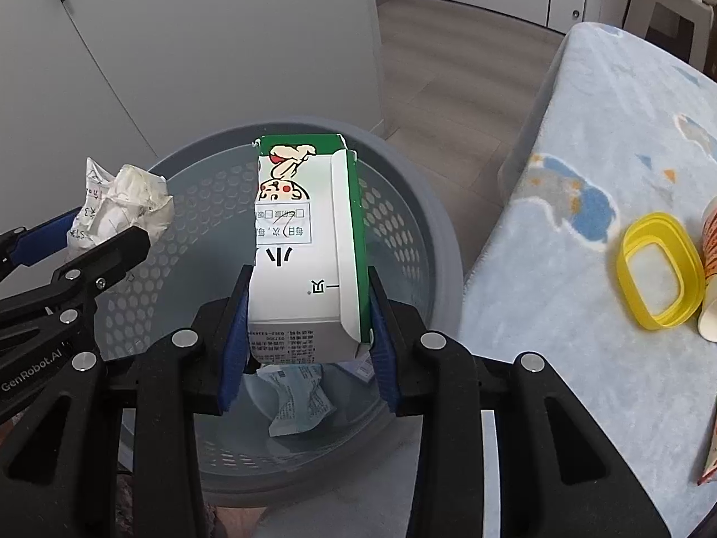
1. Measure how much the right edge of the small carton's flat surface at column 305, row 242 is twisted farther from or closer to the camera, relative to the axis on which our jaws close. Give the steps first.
Normal (right, down, forward): (0.07, -0.34, -0.94)
Line between the fingertips: (0.99, -0.02, 0.15)
Result: 4 deg closer to the camera.
